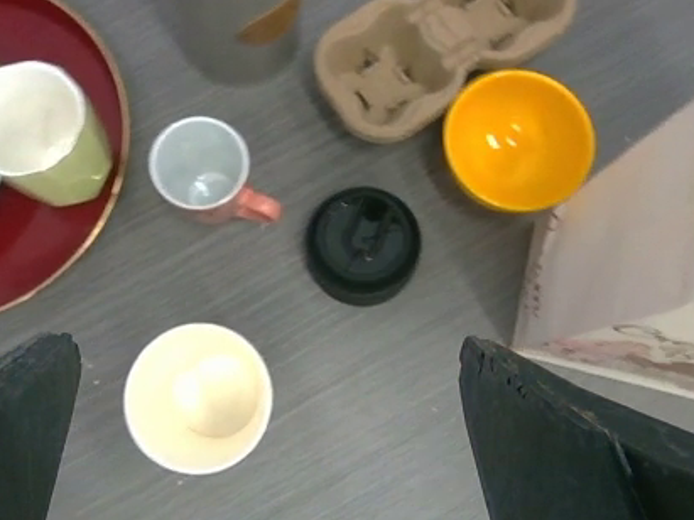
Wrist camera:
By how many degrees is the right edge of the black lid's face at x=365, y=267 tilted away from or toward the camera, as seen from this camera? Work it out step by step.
Normal (right, down, forward): (0.00, -0.25, -0.97)
Result: away by 2 deg
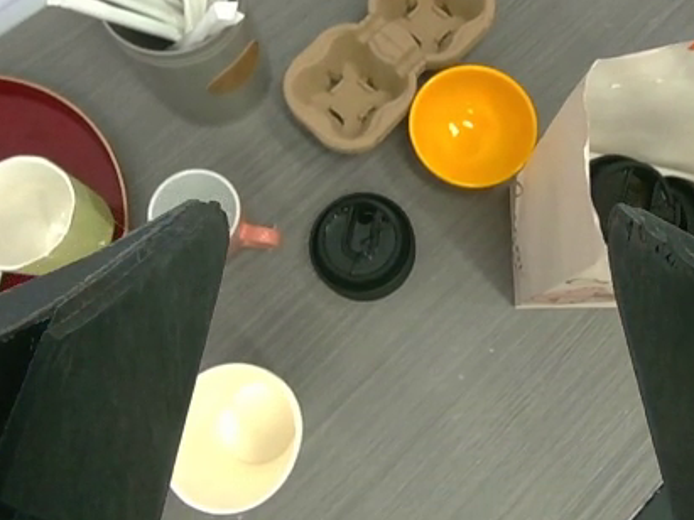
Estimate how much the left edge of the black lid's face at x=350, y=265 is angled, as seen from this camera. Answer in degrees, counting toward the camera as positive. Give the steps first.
Normal (right, down, forward): (-0.14, -0.20, -0.97)
Result: -8
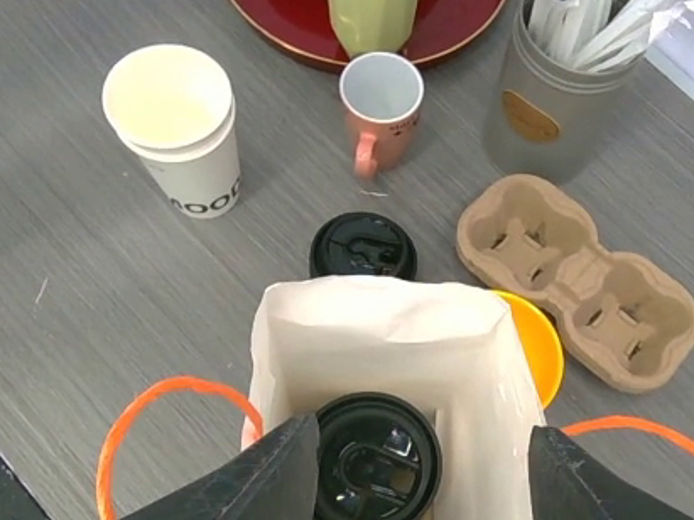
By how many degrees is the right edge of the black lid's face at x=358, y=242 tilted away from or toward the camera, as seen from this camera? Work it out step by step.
Normal (right, down, forward): (0.05, -0.50, -0.86)
Result: away by 4 deg
